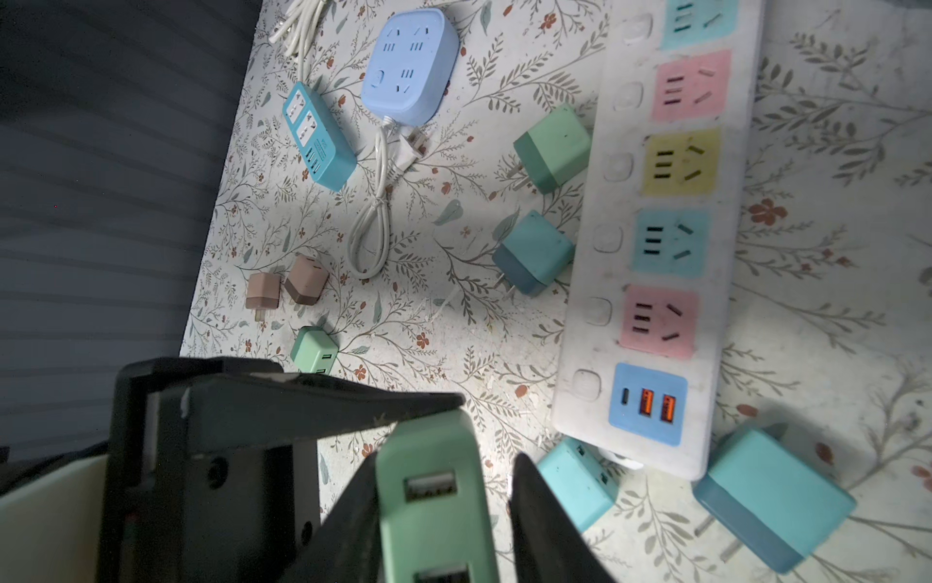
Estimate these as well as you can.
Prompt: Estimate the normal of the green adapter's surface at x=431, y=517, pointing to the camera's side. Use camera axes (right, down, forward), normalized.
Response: [0.08, -0.21, -0.97]

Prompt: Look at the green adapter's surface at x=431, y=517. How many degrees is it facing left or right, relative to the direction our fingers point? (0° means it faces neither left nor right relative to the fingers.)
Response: Right by 2°.

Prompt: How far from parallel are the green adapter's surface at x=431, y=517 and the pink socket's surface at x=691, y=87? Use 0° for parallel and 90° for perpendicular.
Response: 36°.

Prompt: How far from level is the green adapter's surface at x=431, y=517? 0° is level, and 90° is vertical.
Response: 36°.

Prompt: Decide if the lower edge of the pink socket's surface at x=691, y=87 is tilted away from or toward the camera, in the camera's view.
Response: Toward.

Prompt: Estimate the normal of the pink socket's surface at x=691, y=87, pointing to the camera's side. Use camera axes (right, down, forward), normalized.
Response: [-0.52, -0.12, -0.85]

